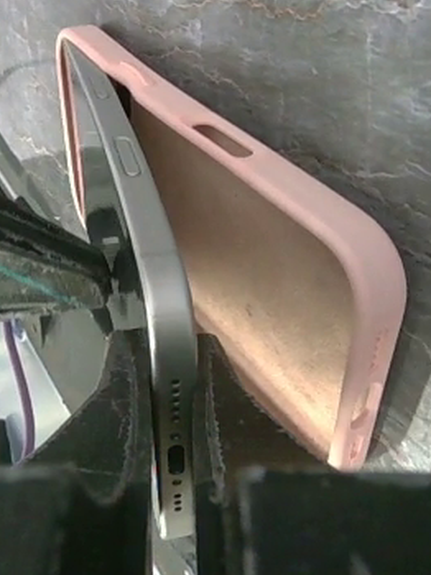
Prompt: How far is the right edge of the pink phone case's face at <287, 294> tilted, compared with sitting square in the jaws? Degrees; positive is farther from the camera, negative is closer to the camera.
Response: -59

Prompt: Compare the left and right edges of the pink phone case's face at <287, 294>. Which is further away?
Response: The left edge

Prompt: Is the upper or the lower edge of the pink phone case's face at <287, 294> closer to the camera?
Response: The upper edge

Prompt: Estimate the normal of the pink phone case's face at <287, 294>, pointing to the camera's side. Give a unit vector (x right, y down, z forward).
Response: x=-0.84, y=0.40, z=-0.36

